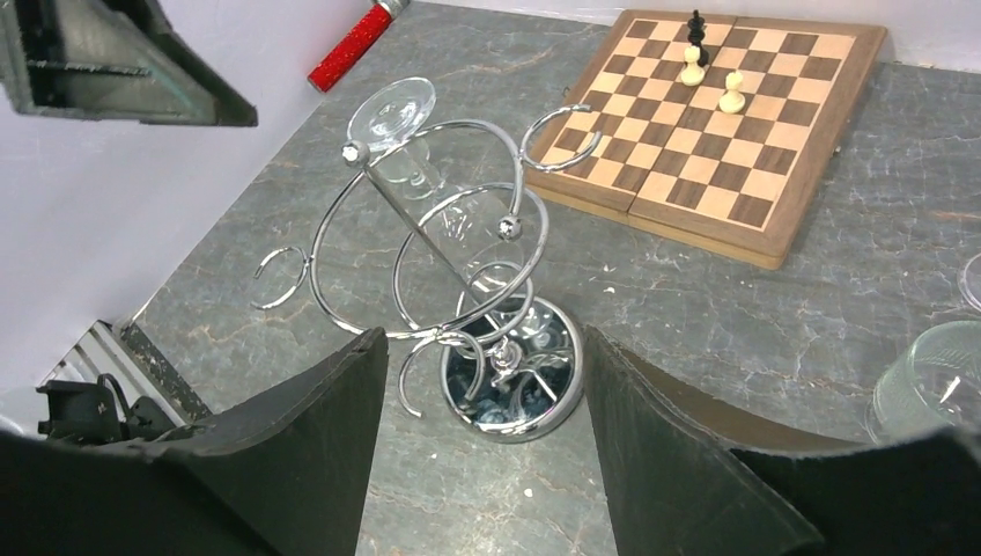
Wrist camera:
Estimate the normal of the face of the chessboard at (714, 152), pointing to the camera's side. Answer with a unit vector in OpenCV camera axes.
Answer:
(-0.33, -0.47, -0.82)
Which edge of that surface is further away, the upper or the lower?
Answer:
the upper edge
